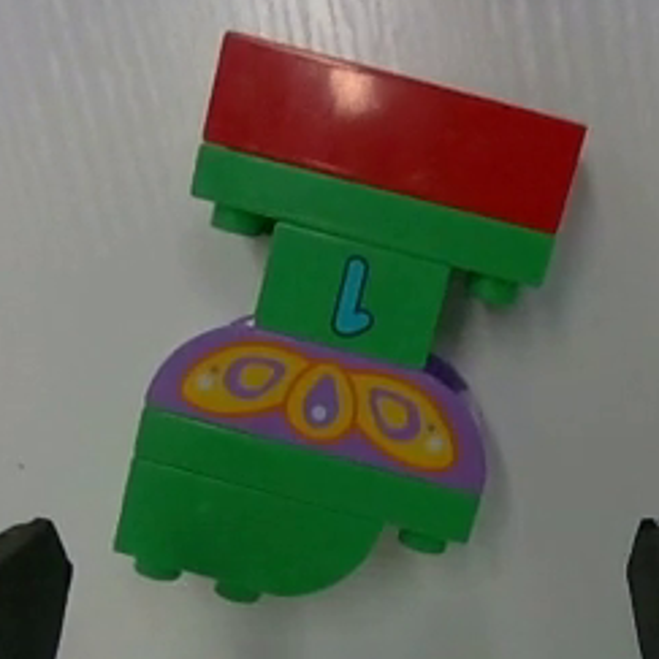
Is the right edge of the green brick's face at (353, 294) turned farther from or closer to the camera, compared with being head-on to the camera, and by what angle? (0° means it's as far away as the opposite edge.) 6° closer to the camera
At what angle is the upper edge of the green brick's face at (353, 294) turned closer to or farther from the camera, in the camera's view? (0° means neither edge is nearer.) 4° closer to the camera
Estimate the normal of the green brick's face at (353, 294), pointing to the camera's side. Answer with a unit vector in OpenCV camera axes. x=-0.12, y=0.10, z=-0.99
